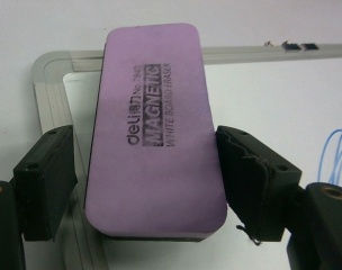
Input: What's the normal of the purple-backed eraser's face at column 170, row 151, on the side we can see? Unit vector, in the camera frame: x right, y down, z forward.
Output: (0.15, -0.45, -0.88)
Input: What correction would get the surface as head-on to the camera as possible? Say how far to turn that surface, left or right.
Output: turn it 9° left
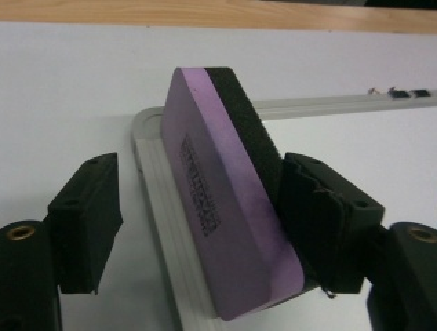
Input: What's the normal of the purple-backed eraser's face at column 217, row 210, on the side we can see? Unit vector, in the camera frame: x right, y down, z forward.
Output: (-0.87, 0.09, -0.49)
